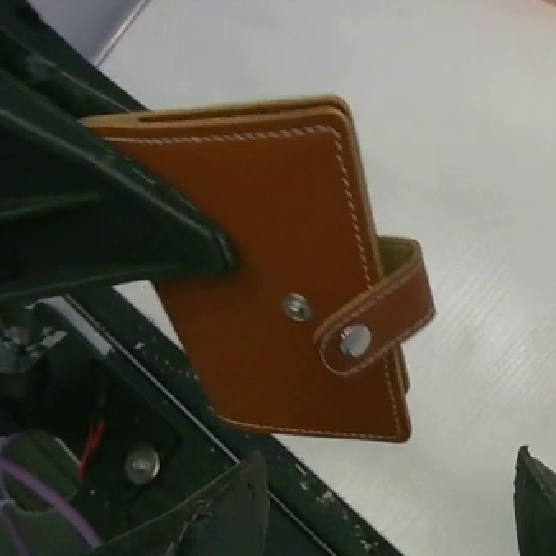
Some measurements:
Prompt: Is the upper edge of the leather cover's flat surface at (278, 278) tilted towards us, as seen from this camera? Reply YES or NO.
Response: YES

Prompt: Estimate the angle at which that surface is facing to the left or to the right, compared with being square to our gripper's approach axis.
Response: left by 17°

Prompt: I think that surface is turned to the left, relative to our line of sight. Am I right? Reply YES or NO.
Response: YES

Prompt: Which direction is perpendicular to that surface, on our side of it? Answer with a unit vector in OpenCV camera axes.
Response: x=-0.43, y=0.49, z=-0.76

